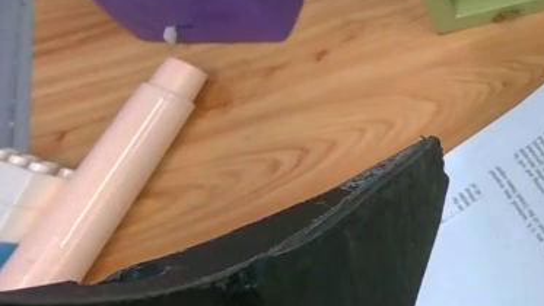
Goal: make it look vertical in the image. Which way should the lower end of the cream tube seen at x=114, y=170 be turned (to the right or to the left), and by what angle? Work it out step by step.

Ends: lower x=26, y=296; upper x=187, y=63
Result: turn it 35 deg right

